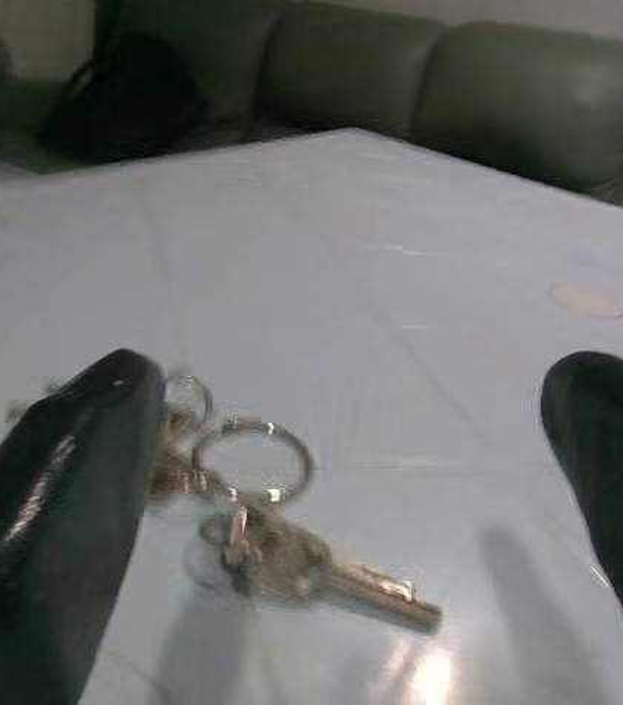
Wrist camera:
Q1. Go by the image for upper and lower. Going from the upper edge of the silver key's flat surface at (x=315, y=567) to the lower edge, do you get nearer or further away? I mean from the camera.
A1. Nearer.

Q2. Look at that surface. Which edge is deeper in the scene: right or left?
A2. The right edge.

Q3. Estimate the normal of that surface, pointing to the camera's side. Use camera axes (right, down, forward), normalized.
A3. (0.17, -0.84, -0.52)

